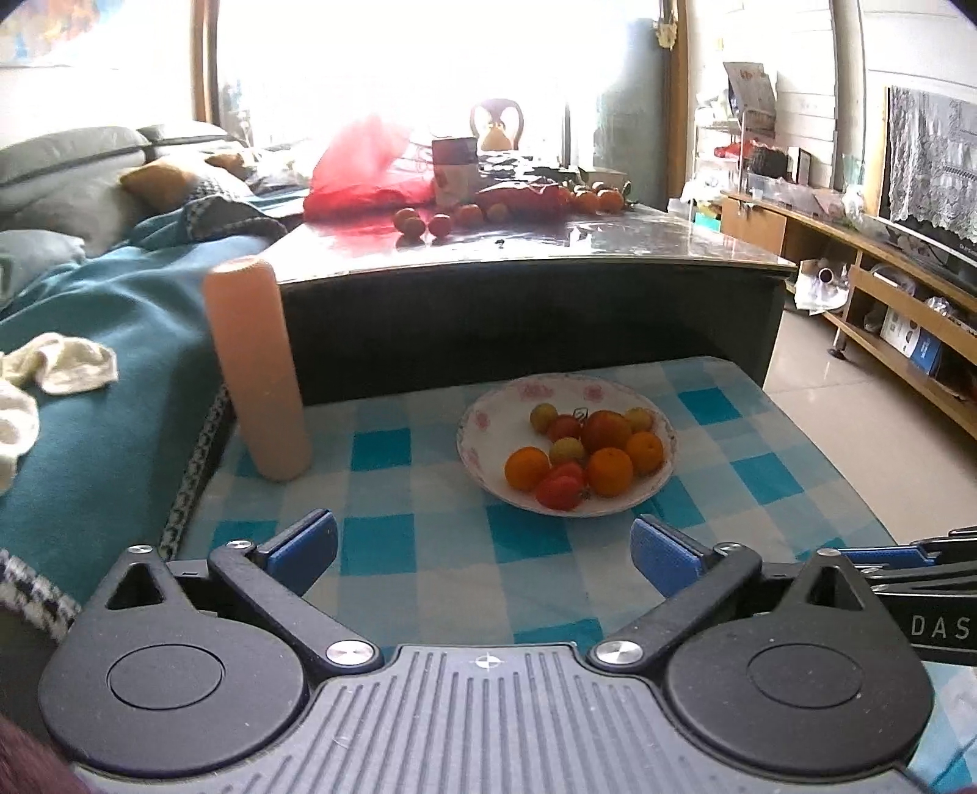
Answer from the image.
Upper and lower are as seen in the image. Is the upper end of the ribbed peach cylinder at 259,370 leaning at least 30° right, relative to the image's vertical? no
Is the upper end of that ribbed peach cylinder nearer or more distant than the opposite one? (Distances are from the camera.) nearer
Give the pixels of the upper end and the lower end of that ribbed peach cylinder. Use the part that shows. 237,258 and 290,480
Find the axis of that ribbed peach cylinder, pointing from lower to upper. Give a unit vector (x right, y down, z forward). [0.01, -0.86, -0.51]
